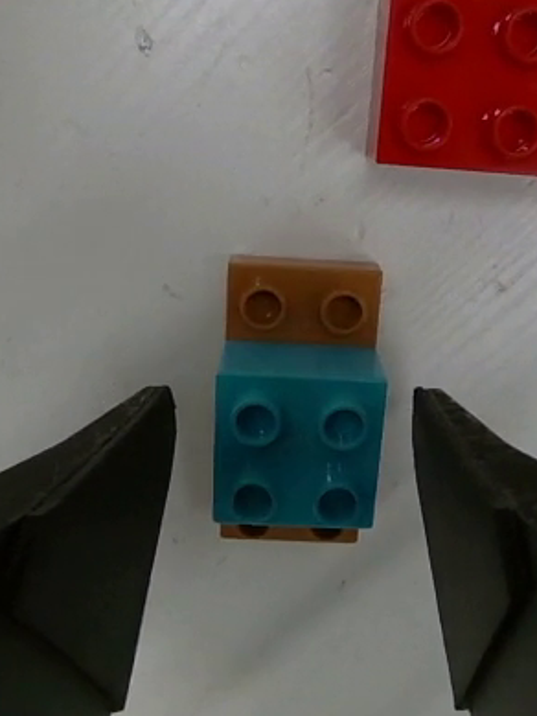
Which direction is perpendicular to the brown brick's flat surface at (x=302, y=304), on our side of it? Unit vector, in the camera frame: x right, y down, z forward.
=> x=-0.04, y=0.27, z=-0.96
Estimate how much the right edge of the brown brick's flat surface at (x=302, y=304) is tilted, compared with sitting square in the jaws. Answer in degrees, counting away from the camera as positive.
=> 1
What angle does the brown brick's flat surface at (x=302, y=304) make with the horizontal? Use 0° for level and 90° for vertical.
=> 4 degrees
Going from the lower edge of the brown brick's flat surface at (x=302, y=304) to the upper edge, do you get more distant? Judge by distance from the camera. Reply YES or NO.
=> NO
